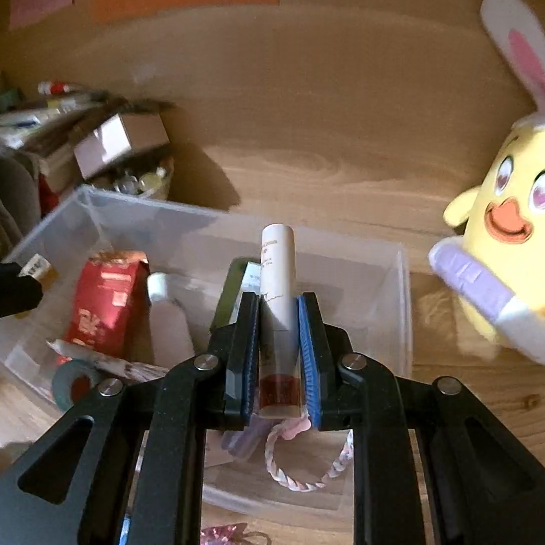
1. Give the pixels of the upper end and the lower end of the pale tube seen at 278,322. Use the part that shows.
277,224 and 279,418
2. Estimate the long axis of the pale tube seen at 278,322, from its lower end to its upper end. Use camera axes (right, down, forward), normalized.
x=0.00, y=-0.86, z=0.51
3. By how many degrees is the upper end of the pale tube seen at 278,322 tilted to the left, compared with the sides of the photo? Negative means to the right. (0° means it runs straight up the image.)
1
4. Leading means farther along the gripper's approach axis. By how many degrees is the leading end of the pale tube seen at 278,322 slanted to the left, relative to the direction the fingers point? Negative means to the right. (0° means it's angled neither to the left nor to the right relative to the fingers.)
1
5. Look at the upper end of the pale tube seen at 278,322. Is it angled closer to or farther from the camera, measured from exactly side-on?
farther from the camera
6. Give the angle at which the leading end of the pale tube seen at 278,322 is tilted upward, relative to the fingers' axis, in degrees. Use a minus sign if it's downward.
36
